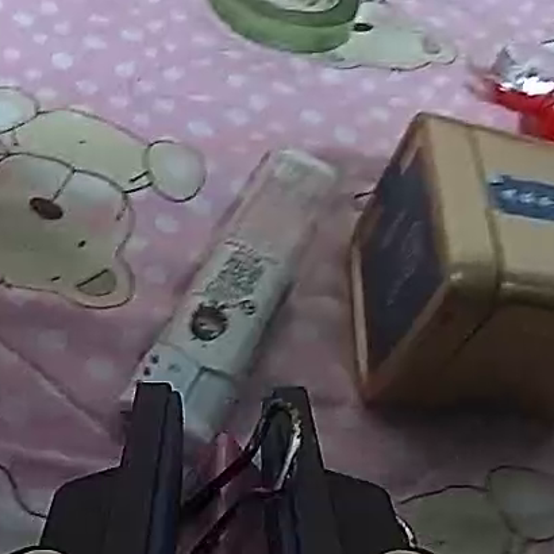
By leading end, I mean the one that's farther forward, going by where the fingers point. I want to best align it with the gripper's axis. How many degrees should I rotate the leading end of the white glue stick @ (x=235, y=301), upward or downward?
Turn it downward by 24 degrees.
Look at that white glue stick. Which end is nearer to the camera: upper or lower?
The lower end.
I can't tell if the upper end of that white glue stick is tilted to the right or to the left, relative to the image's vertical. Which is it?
To the right.
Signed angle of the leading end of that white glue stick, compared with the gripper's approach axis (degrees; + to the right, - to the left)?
22
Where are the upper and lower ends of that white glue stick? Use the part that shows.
(x=306, y=153) and (x=163, y=449)
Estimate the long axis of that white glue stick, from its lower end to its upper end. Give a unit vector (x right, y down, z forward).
x=0.29, y=-0.66, z=0.69
